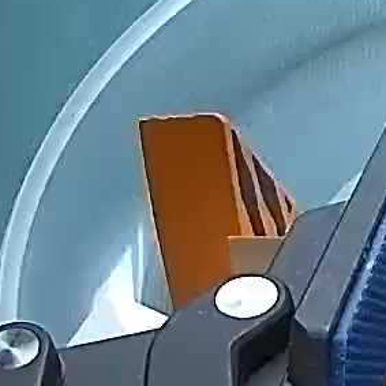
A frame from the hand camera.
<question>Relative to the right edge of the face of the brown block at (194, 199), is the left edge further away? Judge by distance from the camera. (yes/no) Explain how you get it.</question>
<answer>Normal (right, down, forward): x=-0.59, y=0.17, z=-0.79
Result: Yes</answer>
